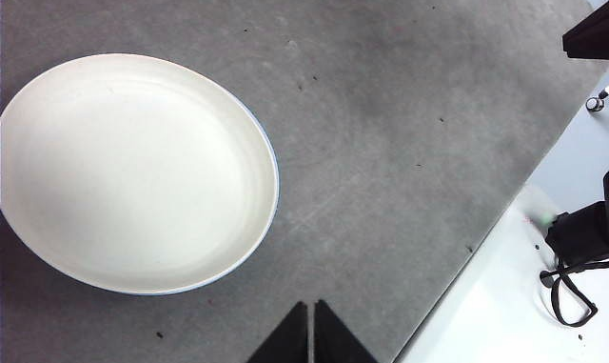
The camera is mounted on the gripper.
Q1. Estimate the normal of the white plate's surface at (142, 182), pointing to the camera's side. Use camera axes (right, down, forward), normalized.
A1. x=0.39, y=-0.40, z=-0.83

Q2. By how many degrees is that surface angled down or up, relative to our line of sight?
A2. up by 24°

